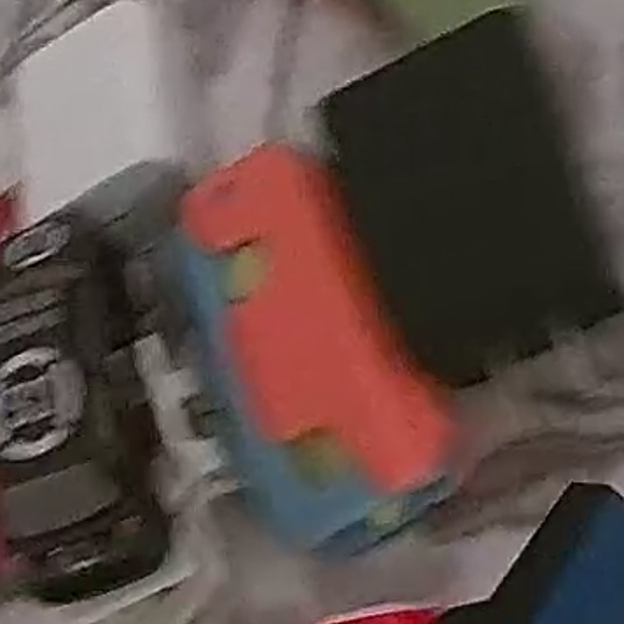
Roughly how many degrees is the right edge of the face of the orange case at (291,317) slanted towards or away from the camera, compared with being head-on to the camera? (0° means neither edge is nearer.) 32° towards the camera.
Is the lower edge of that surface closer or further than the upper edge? Closer.
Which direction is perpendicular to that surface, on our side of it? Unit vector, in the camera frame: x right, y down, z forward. (-0.50, -0.20, -0.84)
